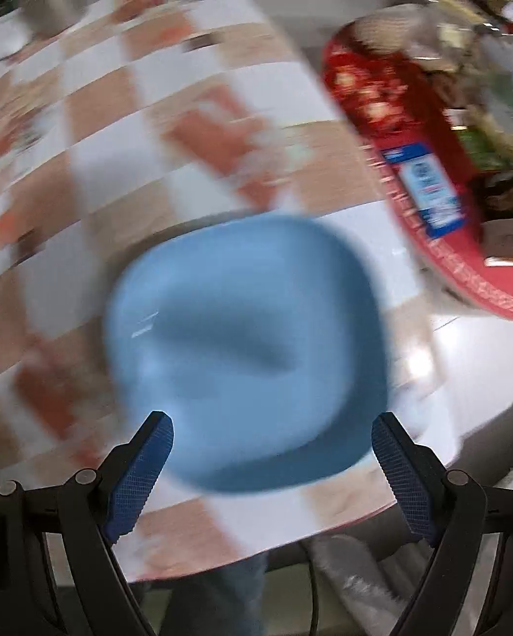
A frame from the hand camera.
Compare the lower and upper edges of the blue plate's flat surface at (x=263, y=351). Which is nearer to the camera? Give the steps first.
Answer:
Normal (right, down, forward): [0.04, 0.08, -1.00]
Result: The upper edge
